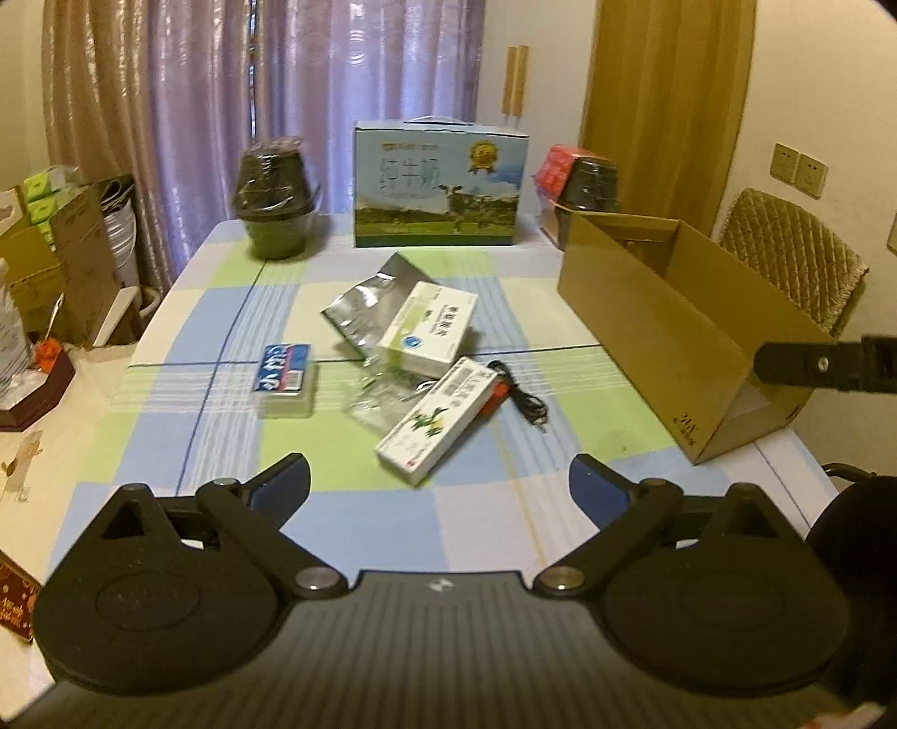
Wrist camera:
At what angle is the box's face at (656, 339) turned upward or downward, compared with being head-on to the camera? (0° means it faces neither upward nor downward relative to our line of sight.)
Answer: 9° down
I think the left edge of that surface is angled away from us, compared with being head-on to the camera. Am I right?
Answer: yes
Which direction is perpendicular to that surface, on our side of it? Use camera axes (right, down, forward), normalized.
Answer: (-0.97, 0.13, -0.22)
